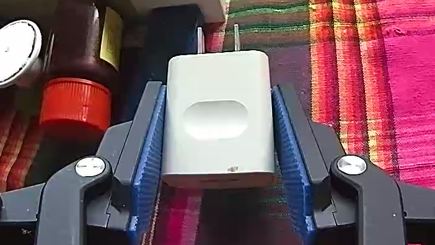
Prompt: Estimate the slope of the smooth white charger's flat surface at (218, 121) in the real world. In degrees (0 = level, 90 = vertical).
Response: 10°.

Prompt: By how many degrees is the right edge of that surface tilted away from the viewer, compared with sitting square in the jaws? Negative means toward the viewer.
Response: -6

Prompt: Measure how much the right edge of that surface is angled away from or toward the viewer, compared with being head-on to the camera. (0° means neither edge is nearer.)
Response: 5° toward.

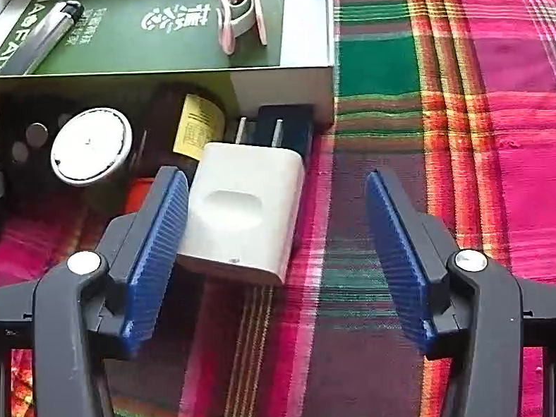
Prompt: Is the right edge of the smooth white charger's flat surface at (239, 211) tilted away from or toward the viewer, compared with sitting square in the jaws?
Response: Toward.

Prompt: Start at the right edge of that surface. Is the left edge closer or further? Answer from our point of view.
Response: Further.

